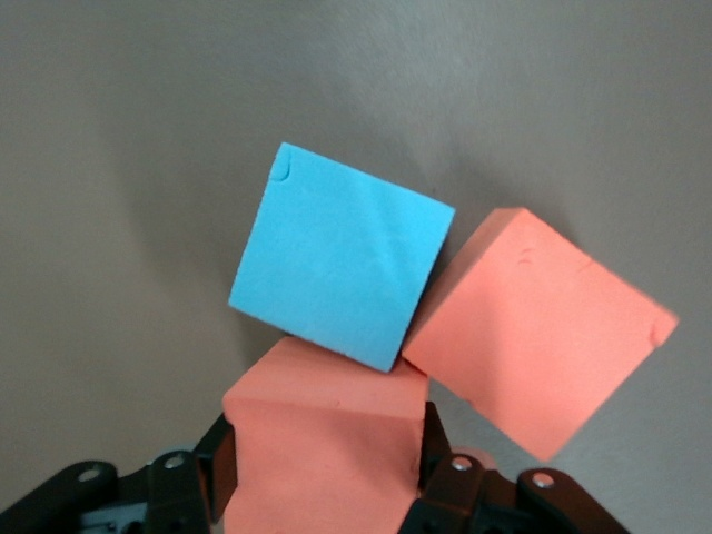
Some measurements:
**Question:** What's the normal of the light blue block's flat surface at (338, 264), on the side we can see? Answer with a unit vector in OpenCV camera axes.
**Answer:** x=-0.14, y=0.11, z=-0.98

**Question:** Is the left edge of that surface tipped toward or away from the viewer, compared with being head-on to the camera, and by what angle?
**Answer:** 10° away from the viewer

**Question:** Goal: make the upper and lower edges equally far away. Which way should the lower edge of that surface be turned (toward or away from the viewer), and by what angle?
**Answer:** Turn it 6° toward the viewer

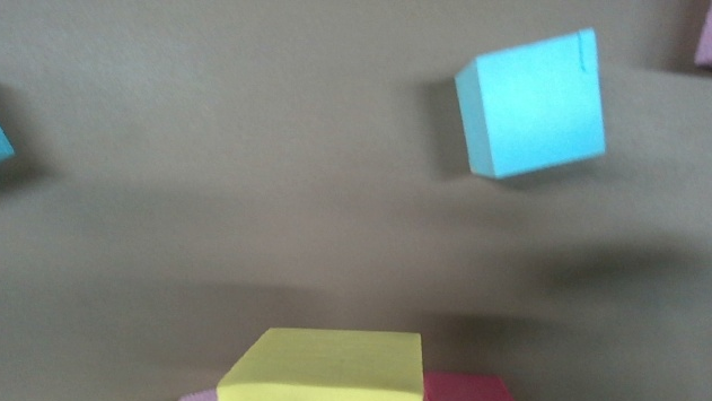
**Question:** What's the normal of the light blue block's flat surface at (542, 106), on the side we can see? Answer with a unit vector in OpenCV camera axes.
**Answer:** x=-0.04, y=0.10, z=-0.99

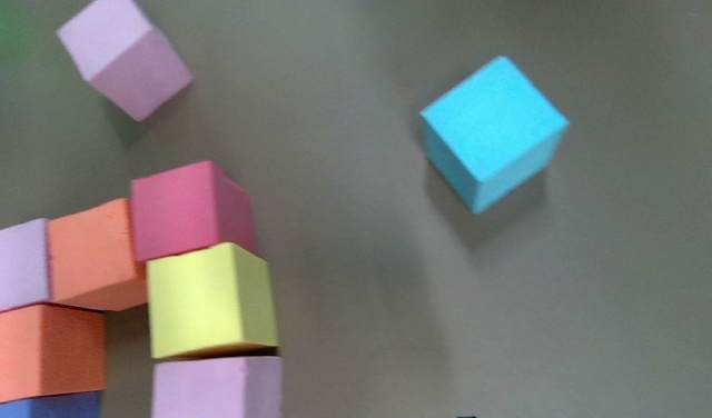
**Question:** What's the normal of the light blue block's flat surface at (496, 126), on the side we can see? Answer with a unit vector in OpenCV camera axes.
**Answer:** x=-0.19, y=-0.32, z=-0.93

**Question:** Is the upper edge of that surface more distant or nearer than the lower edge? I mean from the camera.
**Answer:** More distant

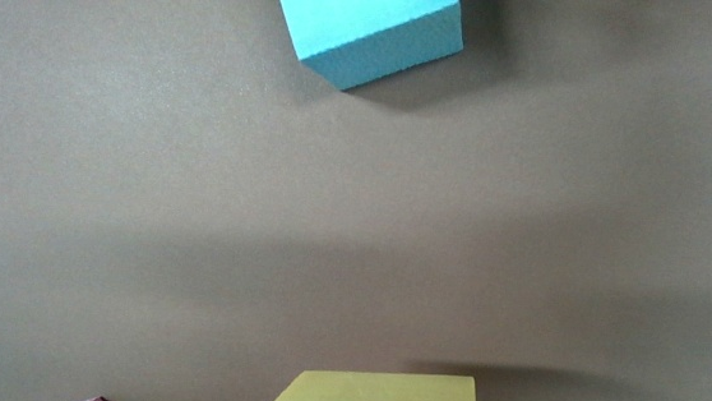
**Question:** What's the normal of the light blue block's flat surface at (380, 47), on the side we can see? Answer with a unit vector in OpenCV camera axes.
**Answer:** x=0.27, y=0.96, z=-0.05

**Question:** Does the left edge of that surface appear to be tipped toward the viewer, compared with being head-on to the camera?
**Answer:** Yes

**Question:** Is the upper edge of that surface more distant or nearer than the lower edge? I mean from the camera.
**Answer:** Nearer

